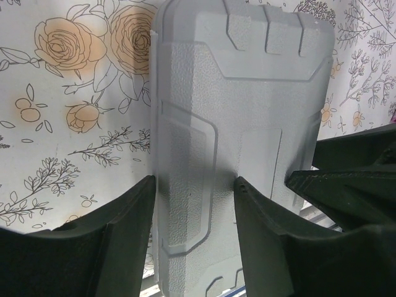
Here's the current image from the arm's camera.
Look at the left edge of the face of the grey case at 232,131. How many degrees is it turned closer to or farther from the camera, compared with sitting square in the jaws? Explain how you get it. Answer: Normal (right, down, forward): [0.45, 0.30, -0.84]
Line between the fingertips: [1.00, 0.00, 0.00]
Result: 26° closer to the camera.
